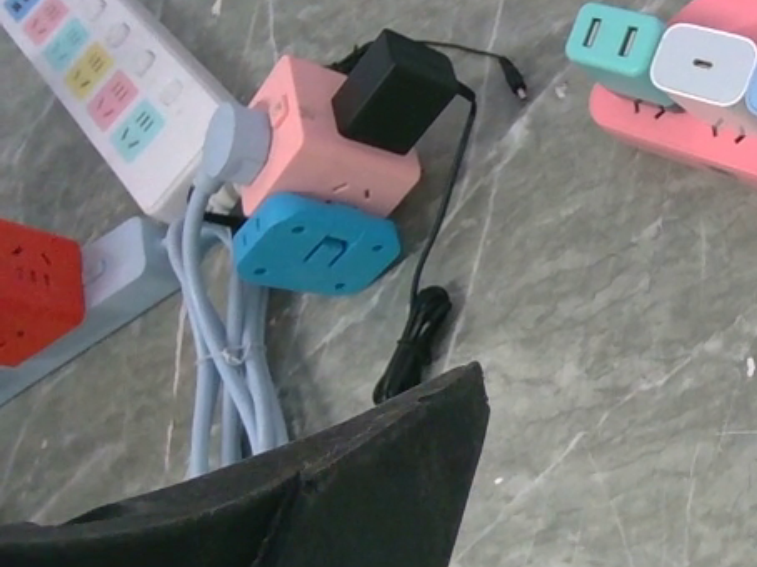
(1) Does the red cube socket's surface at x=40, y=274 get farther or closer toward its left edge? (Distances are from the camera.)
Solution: Closer
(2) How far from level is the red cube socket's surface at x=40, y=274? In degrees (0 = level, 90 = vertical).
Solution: 88°
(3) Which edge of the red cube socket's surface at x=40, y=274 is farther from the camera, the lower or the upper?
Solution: Upper
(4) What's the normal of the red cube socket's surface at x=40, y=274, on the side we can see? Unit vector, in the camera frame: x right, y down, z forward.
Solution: (0.76, -0.44, -0.48)
